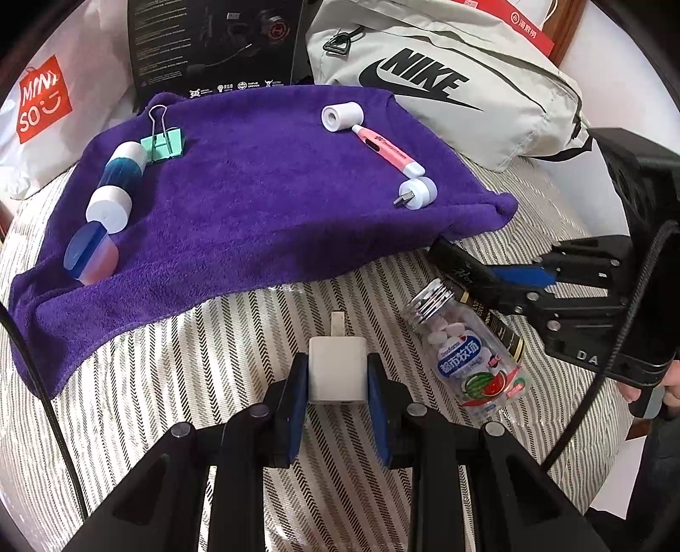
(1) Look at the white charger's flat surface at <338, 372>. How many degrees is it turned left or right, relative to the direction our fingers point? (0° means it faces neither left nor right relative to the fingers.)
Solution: 1° right
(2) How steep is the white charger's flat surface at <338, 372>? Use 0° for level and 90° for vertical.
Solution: 9°
